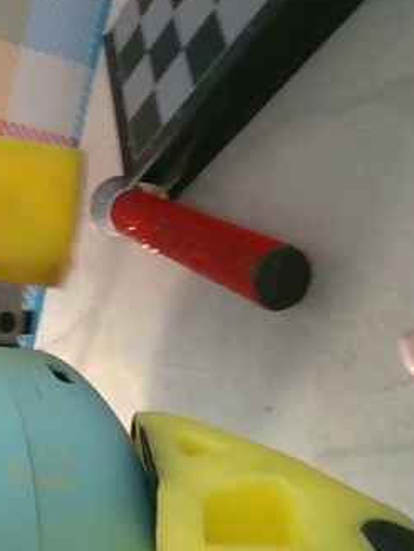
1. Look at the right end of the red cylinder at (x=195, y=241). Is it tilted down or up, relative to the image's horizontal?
Down
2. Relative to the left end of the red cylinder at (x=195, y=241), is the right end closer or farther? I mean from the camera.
Closer
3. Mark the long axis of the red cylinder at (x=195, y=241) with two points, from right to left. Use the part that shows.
(x=305, y=292) and (x=93, y=193)
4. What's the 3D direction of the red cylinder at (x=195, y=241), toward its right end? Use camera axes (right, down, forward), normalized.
[0.55, 0.30, -0.78]
